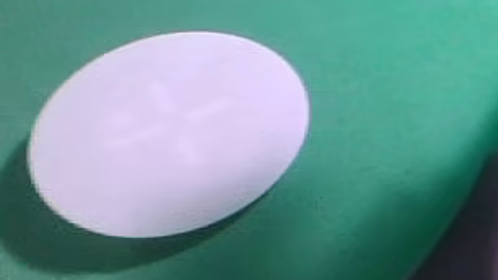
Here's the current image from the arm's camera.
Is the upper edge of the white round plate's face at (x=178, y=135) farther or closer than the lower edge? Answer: Farther
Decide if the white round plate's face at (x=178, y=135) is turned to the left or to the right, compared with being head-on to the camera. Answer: Left
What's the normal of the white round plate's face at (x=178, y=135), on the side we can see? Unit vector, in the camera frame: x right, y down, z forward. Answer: (-0.15, -0.59, -0.79)
